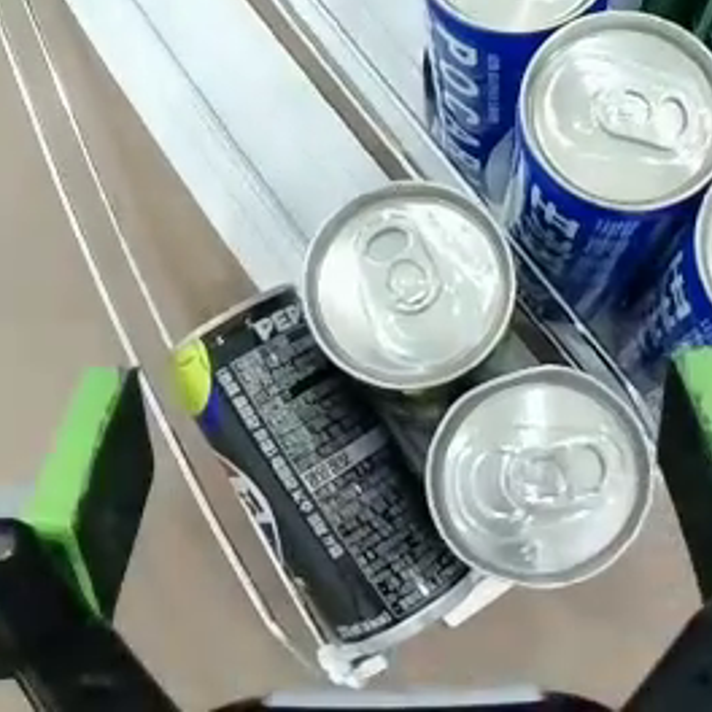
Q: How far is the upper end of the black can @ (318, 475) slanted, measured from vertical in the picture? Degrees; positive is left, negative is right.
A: 30
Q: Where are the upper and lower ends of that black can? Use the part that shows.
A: (228, 312) and (413, 634)
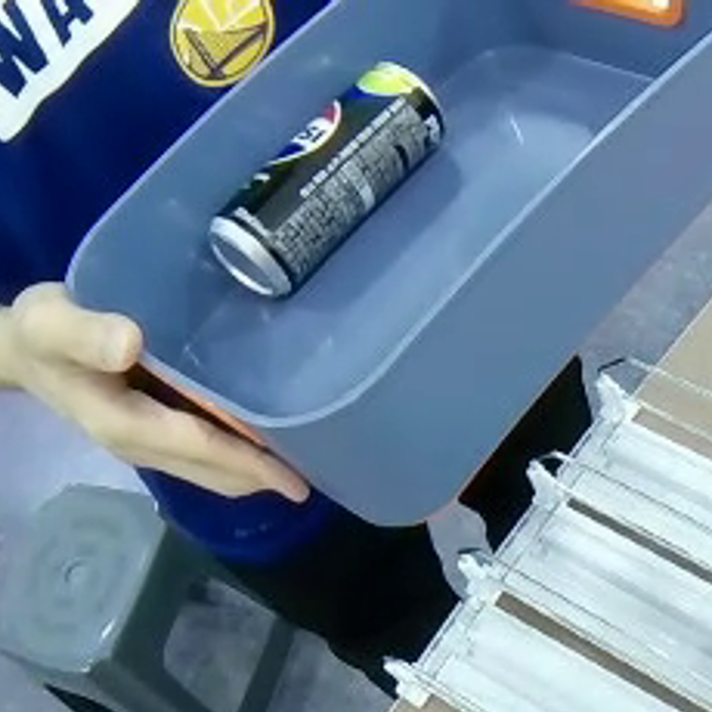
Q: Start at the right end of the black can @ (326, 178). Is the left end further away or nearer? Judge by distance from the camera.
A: nearer
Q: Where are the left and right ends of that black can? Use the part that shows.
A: (232, 276) and (425, 85)
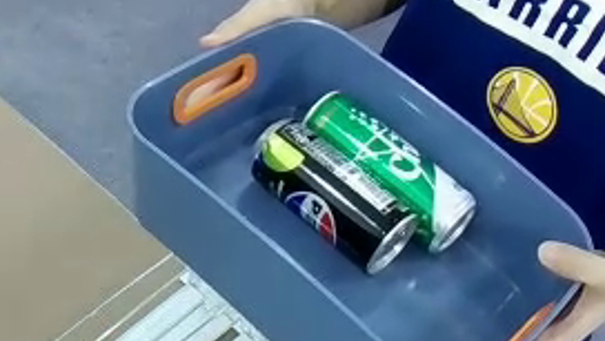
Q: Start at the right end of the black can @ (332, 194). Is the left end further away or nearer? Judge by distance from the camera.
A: further away
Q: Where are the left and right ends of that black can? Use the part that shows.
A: (261, 139) and (401, 251)
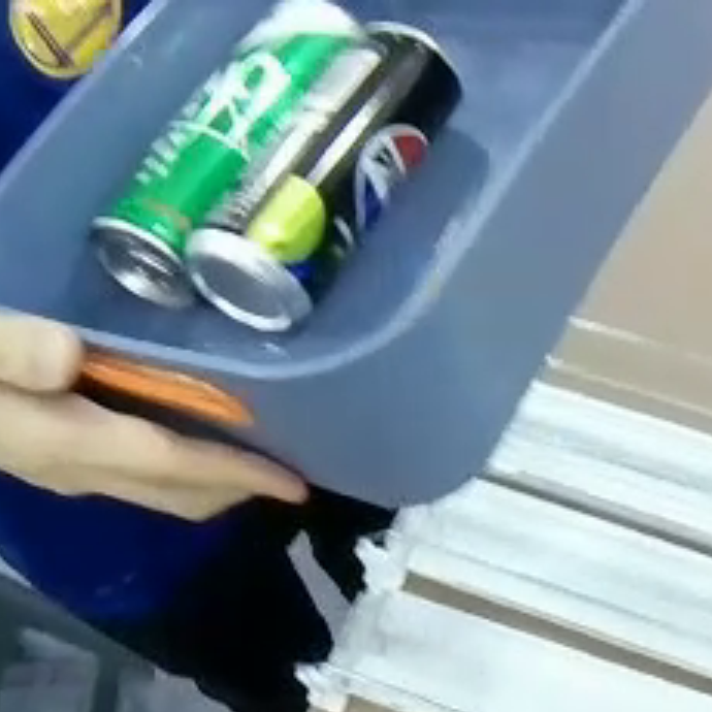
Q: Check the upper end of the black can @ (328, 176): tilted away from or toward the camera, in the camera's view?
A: away from the camera
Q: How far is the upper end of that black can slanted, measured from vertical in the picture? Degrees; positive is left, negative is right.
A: -40
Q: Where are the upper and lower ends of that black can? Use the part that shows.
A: (441, 47) and (223, 311)
